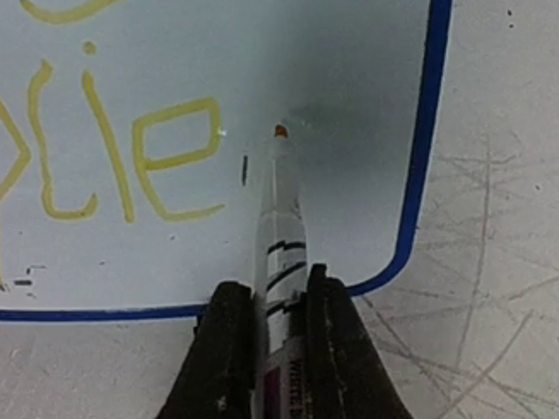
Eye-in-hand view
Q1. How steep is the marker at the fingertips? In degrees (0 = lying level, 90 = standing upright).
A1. 43 degrees

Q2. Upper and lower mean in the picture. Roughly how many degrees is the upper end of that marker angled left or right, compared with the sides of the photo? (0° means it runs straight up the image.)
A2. right by 1 degree

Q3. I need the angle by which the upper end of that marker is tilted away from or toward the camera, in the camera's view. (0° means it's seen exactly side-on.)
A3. away from the camera by 56 degrees

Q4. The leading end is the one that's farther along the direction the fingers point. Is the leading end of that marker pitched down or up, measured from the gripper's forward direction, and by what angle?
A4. down by 13 degrees

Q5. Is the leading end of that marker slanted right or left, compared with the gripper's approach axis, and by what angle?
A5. right by 1 degree

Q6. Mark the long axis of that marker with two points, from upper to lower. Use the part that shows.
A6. (x=282, y=125) and (x=279, y=418)

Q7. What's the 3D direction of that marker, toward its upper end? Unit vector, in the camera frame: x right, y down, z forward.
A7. x=0.01, y=-0.53, z=0.84

